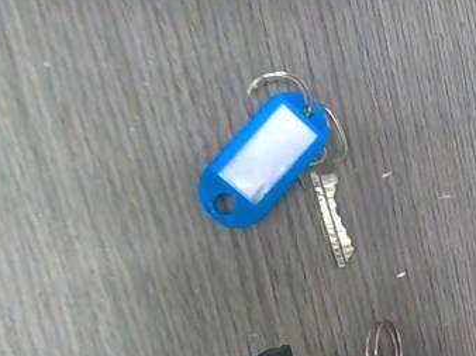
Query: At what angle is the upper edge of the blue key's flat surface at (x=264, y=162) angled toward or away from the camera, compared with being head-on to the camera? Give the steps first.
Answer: Normal (right, down, forward): (-0.02, -0.11, -0.99)
Result: 8 deg away
